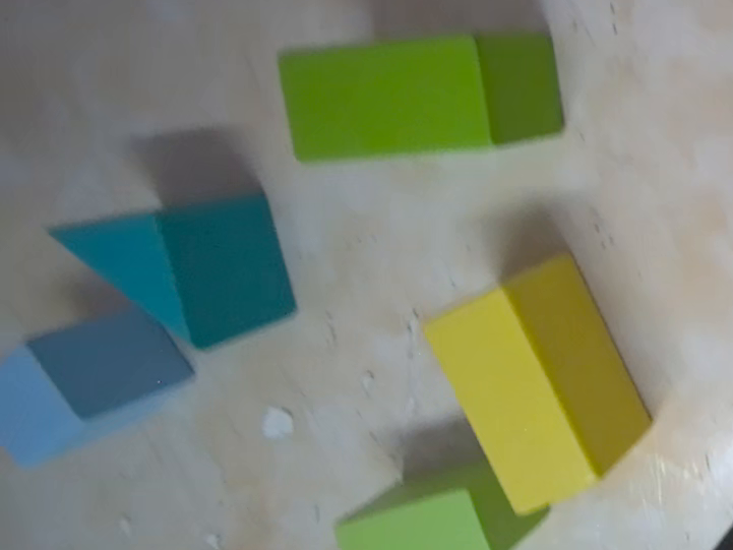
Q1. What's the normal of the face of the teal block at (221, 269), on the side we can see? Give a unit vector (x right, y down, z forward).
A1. (0.62, -0.07, -0.78)

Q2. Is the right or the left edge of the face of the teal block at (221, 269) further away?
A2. Right

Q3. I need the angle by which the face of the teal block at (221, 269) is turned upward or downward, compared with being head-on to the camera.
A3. Up by 5 deg

